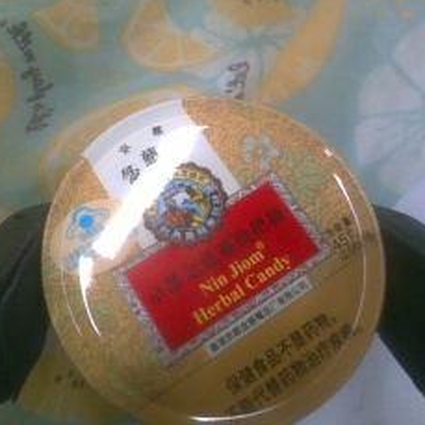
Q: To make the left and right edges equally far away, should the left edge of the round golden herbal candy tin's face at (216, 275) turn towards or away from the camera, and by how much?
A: Turn it 9 degrees away from the camera.
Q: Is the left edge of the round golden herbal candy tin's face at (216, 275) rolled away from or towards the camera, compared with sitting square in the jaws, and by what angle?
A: 2 degrees towards.
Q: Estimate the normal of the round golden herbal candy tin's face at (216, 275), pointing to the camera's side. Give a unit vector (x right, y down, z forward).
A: x=0.15, y=-0.11, z=-0.98
